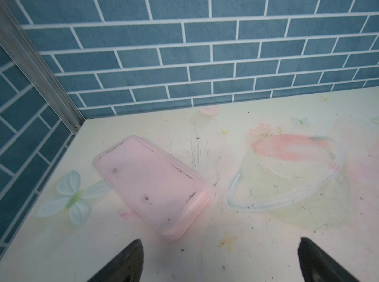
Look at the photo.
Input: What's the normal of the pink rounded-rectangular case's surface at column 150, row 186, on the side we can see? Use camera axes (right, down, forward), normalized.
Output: (-0.13, -0.75, -0.65)
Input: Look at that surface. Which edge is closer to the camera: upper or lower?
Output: lower
